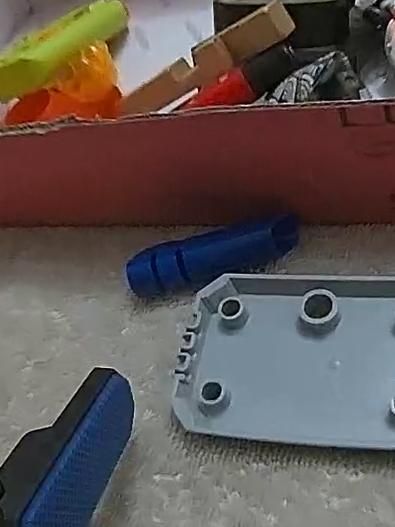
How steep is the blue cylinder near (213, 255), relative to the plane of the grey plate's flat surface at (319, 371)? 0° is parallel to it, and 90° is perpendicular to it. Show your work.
Ends: left (126, 281); right (301, 230)
Axis, right to left (right, down, forward): (-0.95, 0.28, 0.16)
Other normal: (-0.33, -0.57, -0.75)
Result: 2 deg

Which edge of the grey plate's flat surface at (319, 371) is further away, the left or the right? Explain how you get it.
Normal (right, down, forward): (-0.33, -0.57, -0.75)
Result: left

